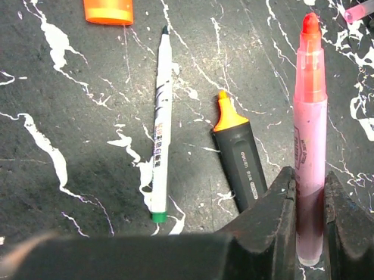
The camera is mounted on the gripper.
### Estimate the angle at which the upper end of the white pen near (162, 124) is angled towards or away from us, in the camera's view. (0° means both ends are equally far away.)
4° away

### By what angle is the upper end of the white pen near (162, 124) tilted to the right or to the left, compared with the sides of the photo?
2° right

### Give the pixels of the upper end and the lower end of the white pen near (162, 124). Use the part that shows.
(166, 26) and (158, 222)

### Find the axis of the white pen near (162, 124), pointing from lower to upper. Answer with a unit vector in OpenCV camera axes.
[0.03, -1.00, 0.03]

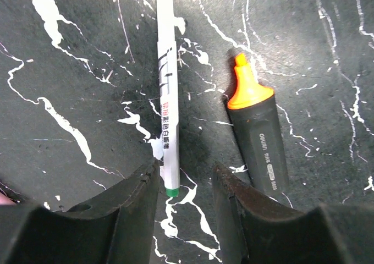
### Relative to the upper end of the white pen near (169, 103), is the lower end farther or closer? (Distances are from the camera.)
Farther

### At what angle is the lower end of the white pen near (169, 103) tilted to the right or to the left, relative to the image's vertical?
2° right

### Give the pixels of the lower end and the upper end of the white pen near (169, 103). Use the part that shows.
(173, 197) and (164, 0)

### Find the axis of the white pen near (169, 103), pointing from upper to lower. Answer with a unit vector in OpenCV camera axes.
[0.01, 0.93, 0.37]

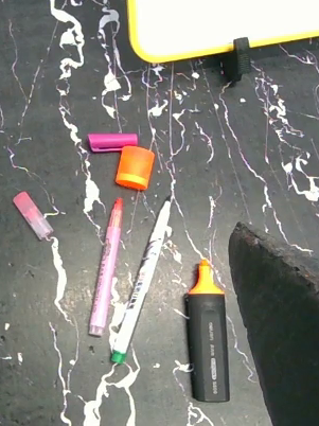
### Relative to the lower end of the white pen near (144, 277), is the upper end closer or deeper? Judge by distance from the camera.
Deeper

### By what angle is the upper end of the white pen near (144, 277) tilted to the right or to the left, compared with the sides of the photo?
18° right

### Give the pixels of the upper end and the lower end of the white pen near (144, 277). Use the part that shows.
(170, 196) and (115, 363)

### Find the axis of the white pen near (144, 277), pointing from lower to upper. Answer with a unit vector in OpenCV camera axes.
[0.29, -0.87, 0.39]

